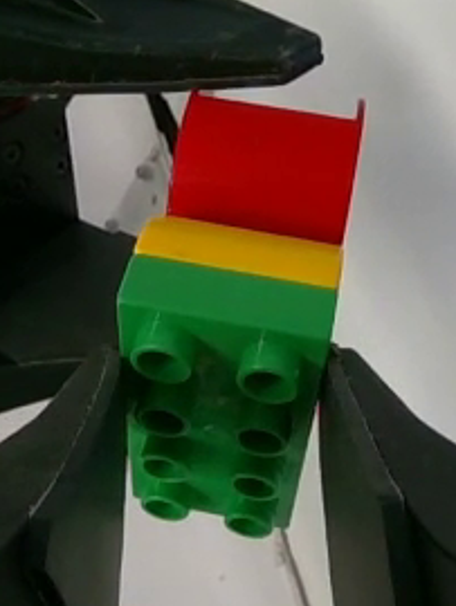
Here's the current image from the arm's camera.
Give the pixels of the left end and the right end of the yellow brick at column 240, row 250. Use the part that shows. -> column 138, row 231 and column 341, row 268
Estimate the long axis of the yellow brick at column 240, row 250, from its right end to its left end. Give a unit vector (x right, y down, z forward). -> (-0.98, -0.18, 0.09)
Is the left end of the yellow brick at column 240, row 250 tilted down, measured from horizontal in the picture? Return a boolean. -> false
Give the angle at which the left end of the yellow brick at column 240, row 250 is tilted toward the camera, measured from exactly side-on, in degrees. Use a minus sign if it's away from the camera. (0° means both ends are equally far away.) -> -5
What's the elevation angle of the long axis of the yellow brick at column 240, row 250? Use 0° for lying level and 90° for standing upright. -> 54°
